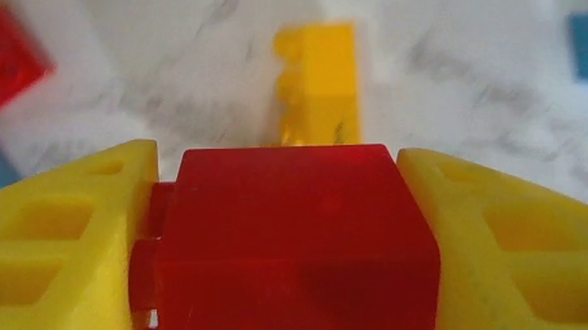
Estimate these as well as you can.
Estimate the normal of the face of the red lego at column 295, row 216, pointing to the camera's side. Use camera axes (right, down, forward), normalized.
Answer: x=0.04, y=-0.83, z=-0.55
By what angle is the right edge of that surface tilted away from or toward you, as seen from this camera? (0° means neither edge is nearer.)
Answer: 4 degrees away from me
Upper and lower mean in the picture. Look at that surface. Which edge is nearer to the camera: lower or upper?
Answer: the lower edge
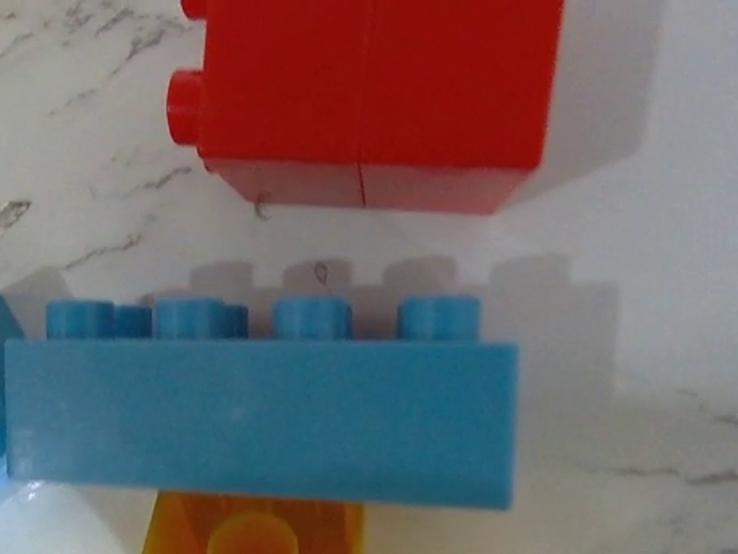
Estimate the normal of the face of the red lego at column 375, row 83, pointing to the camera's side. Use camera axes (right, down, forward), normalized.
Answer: x=-0.02, y=0.00, z=-1.00
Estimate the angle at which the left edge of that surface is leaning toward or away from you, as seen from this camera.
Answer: 1 degree away from me
